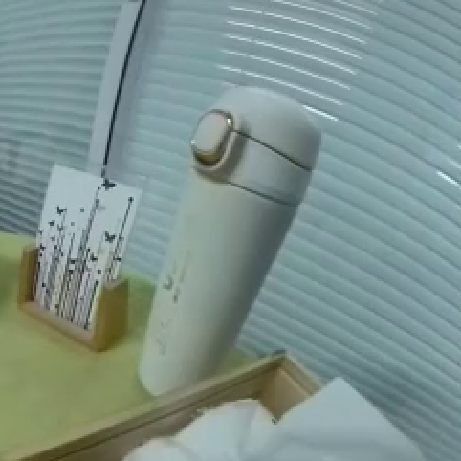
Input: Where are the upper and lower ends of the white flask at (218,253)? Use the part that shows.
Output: (280,94) and (165,397)
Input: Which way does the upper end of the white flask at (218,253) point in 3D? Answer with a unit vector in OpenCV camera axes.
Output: (0.35, -0.91, -0.22)
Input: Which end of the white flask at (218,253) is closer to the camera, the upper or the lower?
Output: The upper end.
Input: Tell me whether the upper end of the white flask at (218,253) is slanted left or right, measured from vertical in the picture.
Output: Right.
